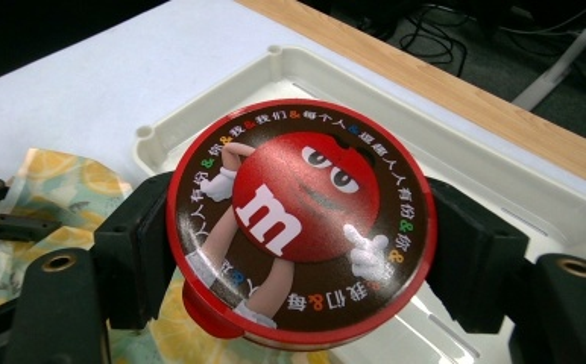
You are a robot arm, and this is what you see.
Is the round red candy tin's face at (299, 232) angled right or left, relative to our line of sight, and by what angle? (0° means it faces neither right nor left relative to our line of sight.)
right by 7°
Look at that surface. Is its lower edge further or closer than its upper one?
closer
